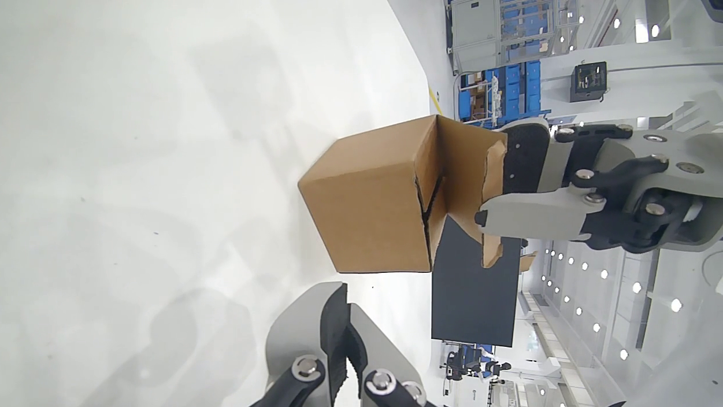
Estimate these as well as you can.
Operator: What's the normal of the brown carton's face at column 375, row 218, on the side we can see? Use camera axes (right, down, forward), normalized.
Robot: [-0.30, 0.46, -0.84]
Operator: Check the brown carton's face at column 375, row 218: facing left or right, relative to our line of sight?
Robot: left
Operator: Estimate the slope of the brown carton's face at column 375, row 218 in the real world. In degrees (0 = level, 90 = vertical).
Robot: 90 deg
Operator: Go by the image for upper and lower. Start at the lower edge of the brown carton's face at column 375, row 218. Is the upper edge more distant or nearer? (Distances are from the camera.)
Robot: nearer
